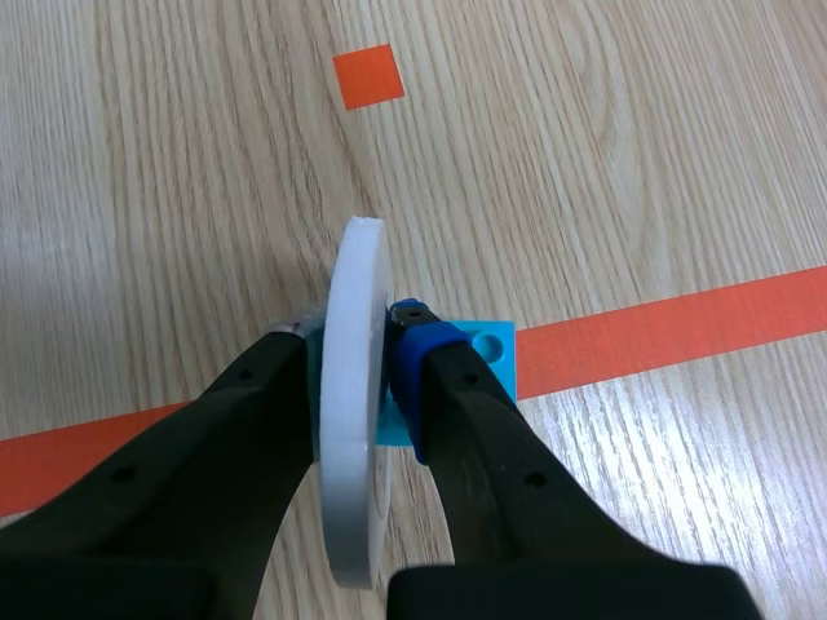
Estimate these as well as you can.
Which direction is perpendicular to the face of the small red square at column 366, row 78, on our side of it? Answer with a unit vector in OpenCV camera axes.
[0.05, -0.17, -0.98]
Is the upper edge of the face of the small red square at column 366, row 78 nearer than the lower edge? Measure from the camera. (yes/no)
No.
